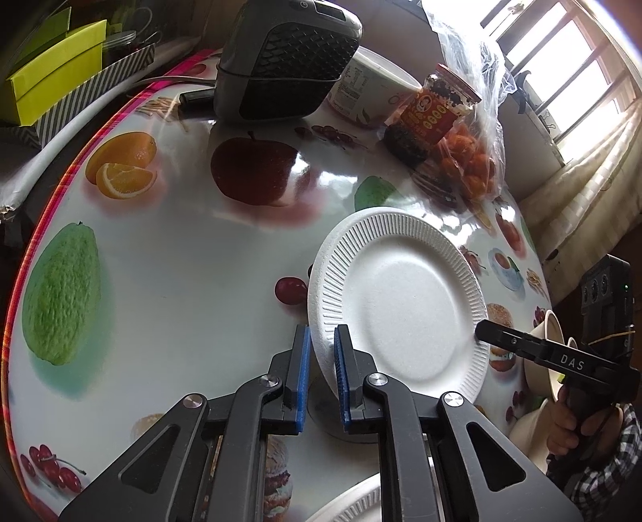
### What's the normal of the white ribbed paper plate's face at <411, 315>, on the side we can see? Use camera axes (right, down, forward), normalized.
[0.35, -0.39, -0.85]

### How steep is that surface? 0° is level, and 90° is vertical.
3°

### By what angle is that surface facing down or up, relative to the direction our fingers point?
Up by 38°

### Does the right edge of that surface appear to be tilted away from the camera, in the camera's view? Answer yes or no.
Yes

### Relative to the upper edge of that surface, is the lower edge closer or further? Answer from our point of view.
Closer

